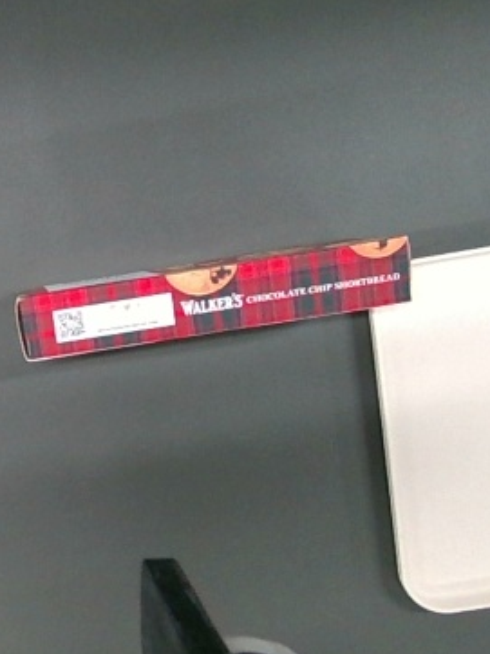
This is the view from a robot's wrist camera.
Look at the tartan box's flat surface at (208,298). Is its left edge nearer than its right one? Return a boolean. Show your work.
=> Normal (right, down, forward): [0.33, 0.12, -0.94]
Result: true
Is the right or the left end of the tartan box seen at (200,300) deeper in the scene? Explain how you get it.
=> Ends: left (19,333); right (412,261)
Axis, right to left (right, down, forward): [-0.94, 0.18, -0.31]
Result: right
